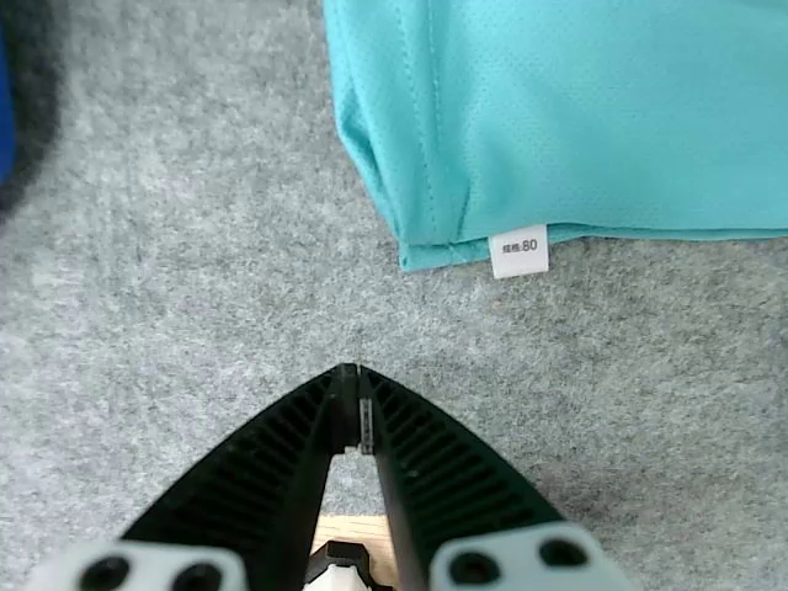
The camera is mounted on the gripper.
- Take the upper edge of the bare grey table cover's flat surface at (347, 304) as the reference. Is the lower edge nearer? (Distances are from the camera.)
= No
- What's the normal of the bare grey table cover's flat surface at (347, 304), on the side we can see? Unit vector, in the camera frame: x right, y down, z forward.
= x=0.03, y=0.49, z=-0.87
